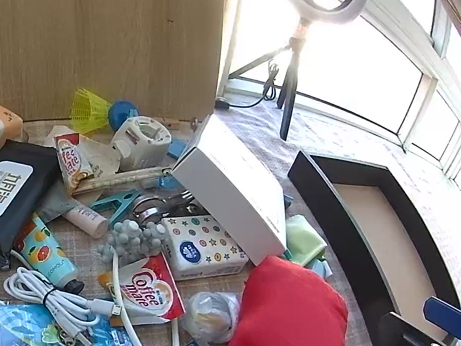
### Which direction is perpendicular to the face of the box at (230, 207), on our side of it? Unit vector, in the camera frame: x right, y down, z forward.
(-0.04, 0.35, -0.94)

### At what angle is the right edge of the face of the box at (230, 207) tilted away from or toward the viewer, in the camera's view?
toward by 4°

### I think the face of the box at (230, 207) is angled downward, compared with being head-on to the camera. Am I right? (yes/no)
yes

